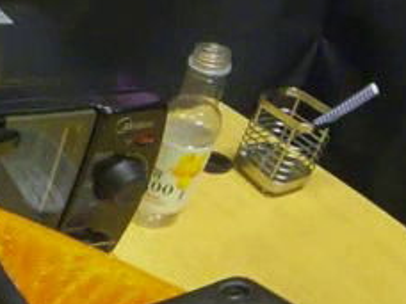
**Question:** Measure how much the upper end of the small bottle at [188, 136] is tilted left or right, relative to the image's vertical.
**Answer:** 18 degrees right

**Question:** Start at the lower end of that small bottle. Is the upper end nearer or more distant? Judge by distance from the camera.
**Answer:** nearer

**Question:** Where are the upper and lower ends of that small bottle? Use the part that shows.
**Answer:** [213, 42] and [152, 228]

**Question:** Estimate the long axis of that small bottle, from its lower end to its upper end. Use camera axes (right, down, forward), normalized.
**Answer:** (0.26, -0.91, -0.33)

